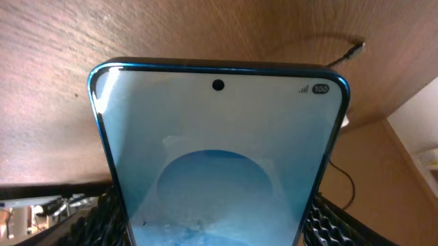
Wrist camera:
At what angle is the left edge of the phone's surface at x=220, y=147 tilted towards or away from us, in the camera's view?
away from us by 2 deg

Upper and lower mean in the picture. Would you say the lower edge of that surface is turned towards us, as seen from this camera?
no

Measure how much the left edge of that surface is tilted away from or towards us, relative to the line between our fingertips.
away from us by 2 deg

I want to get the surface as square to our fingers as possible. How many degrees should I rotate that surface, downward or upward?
turn it upward by 2 deg

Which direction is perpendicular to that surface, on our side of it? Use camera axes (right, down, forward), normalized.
[-0.03, 0.47, -0.88]

